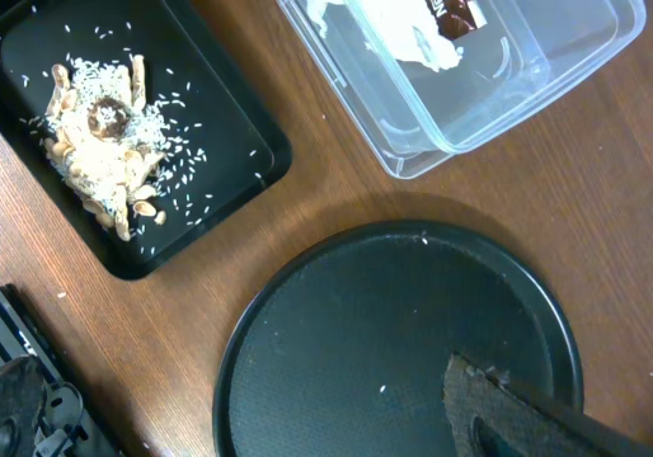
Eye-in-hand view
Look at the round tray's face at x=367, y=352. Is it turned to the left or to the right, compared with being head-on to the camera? To the right.
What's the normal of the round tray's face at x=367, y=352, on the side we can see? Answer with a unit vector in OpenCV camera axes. x=0.26, y=0.06, z=-0.96
